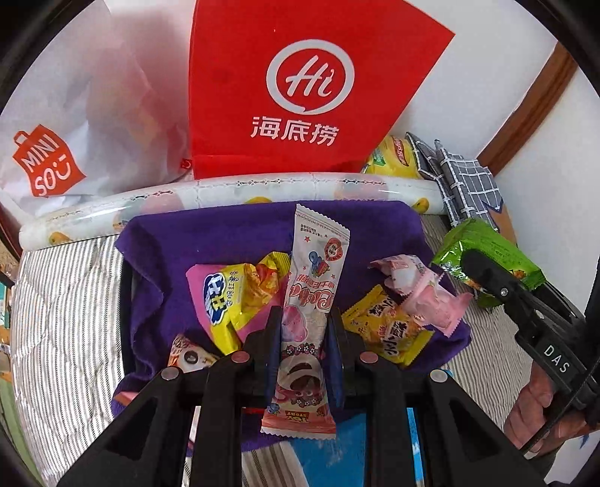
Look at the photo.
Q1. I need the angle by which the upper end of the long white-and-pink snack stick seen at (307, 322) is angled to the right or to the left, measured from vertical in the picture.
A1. right by 8 deg

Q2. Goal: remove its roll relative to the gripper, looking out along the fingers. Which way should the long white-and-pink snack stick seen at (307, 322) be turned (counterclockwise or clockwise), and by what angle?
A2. turn it CCW by 10 deg

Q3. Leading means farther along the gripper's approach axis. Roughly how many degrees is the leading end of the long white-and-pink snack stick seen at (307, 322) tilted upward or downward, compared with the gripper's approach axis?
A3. up by 54 deg

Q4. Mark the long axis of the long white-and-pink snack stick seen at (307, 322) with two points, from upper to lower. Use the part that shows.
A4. (322, 206) and (290, 437)

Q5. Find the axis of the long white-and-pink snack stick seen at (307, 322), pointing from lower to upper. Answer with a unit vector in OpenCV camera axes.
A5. (0.14, -0.91, 0.39)

